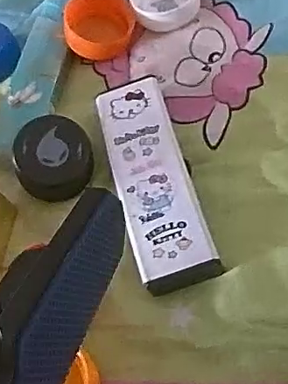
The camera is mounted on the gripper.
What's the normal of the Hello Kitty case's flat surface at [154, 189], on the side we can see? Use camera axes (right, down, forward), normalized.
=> x=-0.29, y=-0.44, z=-0.85
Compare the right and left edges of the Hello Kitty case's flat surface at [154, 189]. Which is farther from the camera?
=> left
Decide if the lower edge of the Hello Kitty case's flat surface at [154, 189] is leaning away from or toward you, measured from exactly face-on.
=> toward
